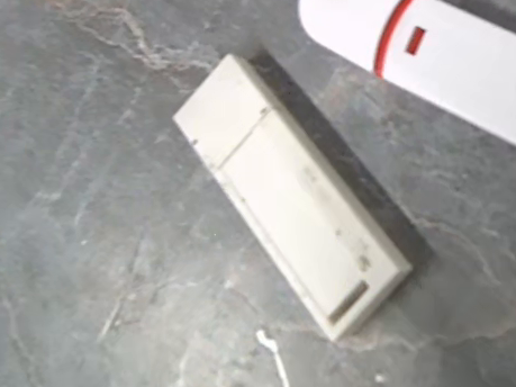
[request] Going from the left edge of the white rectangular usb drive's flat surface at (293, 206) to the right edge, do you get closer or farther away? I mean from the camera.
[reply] Closer
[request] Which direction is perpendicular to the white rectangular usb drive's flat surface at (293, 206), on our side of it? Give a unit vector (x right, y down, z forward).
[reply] (-0.53, -0.06, -0.85)
